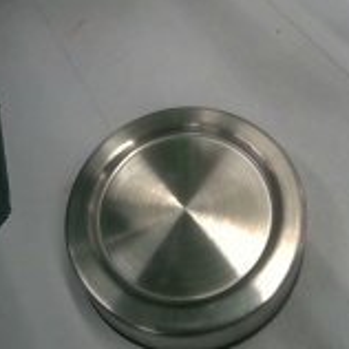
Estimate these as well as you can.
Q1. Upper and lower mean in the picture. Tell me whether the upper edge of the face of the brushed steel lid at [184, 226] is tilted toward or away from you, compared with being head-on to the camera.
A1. Away from me

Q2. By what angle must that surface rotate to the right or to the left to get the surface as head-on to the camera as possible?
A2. Turn it 6° to the right

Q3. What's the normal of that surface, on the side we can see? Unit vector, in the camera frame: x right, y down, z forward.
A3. x=-0.12, y=-0.46, z=-0.88

